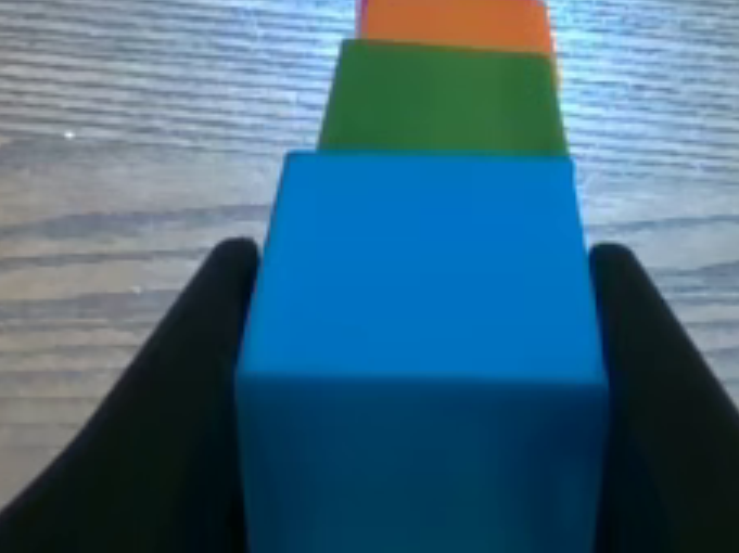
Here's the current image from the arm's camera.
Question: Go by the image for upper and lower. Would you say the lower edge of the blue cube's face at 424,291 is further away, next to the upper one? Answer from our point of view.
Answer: no

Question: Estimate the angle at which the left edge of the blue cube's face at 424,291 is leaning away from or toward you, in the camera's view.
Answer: toward me by 3 deg

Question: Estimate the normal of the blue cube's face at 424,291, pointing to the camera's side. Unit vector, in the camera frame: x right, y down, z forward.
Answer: x=0.00, y=-0.65, z=-0.76

